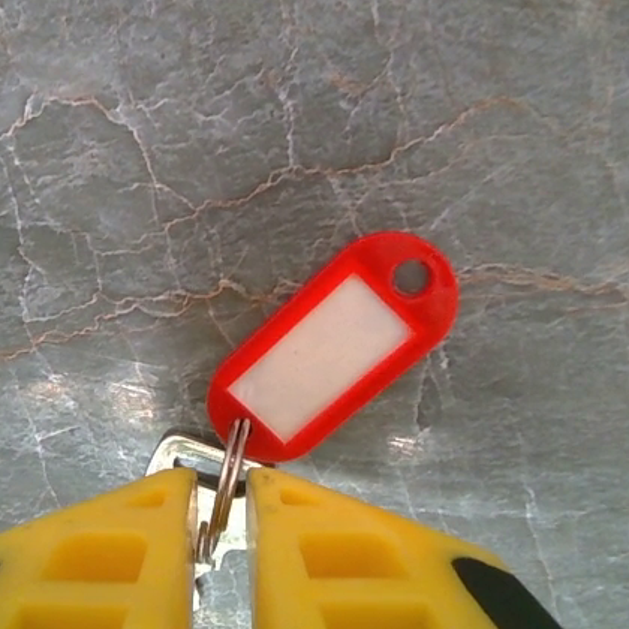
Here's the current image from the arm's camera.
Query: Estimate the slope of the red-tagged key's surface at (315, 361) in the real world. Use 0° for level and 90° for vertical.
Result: 1 degree
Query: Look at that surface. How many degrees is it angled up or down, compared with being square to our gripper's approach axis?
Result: Up by 12 degrees
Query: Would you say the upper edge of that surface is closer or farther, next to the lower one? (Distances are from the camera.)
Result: Closer
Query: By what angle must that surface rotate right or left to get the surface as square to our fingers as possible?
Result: Turn it right by 9 degrees
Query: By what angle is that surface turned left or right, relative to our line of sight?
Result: Left by 1 degree
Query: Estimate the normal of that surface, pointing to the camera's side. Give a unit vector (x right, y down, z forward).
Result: x=-0.01, y=0.30, z=-0.95
